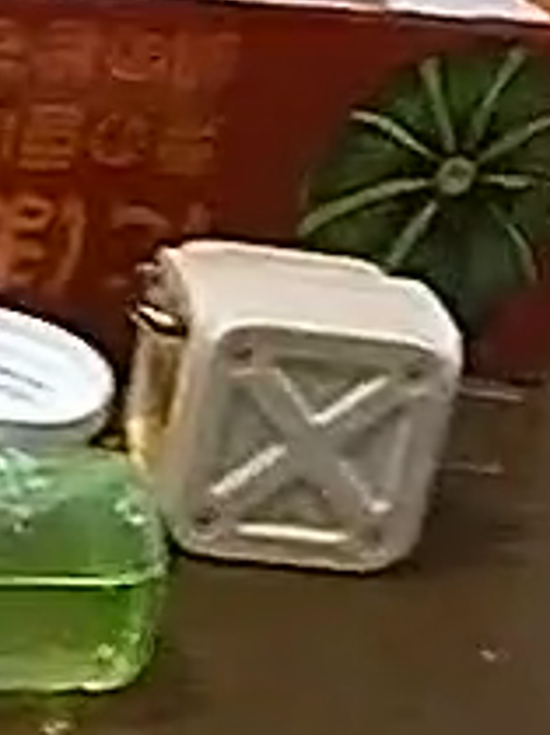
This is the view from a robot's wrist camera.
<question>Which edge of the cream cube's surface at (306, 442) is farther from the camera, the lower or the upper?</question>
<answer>lower</answer>
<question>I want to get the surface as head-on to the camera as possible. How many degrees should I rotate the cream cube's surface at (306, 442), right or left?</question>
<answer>turn it left by 15 degrees</answer>
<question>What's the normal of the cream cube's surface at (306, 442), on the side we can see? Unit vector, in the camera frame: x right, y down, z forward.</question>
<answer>(0.23, 0.40, -0.89)</answer>
